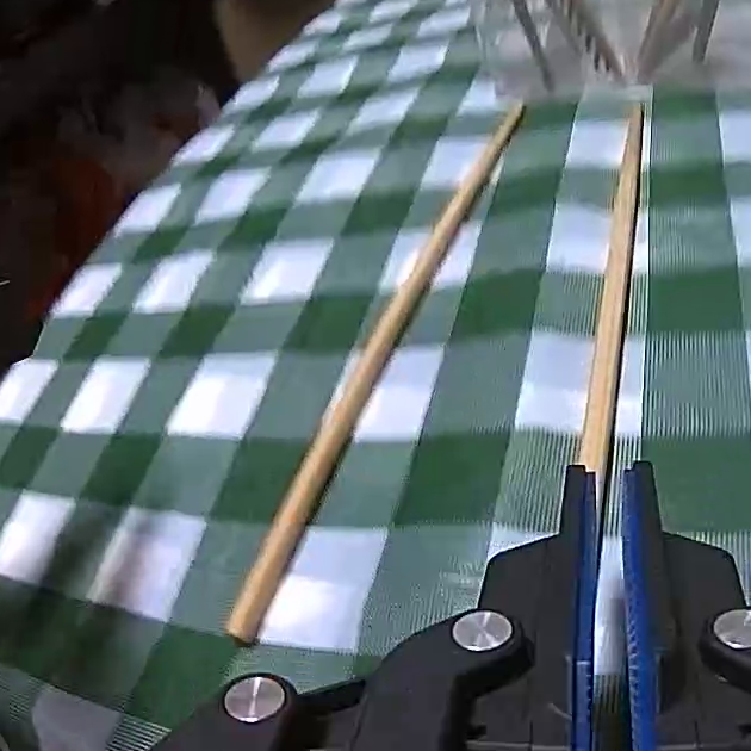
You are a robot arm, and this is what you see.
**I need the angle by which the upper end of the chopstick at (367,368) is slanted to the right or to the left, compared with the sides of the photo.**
right by 28°

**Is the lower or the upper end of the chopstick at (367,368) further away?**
upper

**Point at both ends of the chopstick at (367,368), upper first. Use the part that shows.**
(520,105) and (235,639)

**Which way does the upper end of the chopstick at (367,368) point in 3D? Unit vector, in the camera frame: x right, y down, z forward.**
[0.40, -0.75, 0.53]

